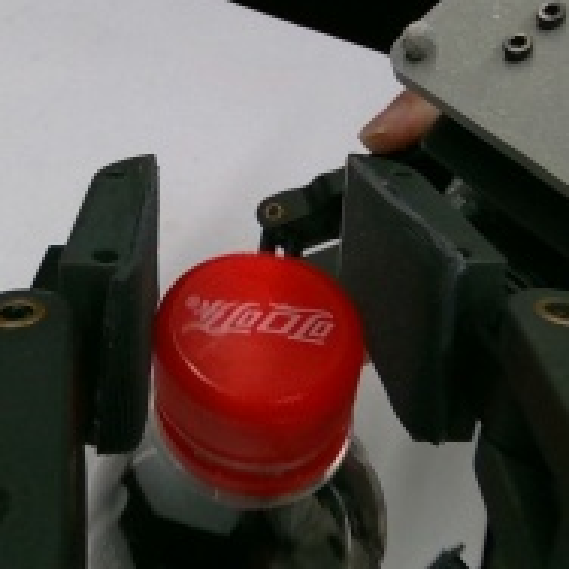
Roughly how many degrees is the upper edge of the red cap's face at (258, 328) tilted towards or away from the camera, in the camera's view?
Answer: 35° away
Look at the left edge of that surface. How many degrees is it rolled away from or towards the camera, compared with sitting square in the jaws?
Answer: 3° towards
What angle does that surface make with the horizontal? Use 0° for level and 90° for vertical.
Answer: 6°
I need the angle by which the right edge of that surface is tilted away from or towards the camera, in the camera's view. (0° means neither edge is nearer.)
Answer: 8° away
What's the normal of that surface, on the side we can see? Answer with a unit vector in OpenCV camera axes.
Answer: (0.14, -0.62, -0.77)
